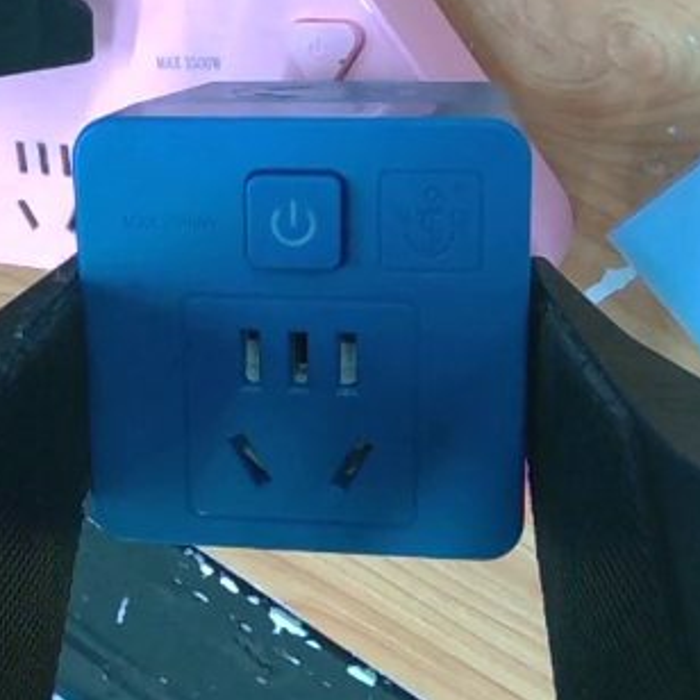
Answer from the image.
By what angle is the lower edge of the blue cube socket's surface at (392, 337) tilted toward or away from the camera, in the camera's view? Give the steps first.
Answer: Normal (right, down, forward): x=-0.10, y=0.29, z=-0.95
Result: away by 16 degrees
